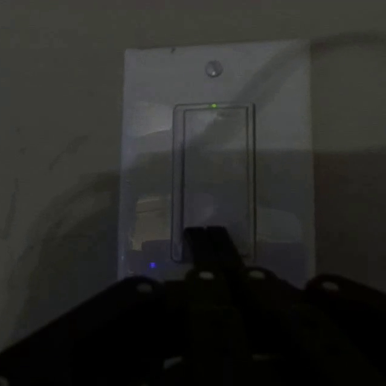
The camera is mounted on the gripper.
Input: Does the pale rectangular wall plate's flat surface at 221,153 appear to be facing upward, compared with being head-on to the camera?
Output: yes
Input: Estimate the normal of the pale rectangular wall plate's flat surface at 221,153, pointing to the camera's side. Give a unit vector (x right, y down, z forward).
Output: [-0.05, -0.20, -0.98]
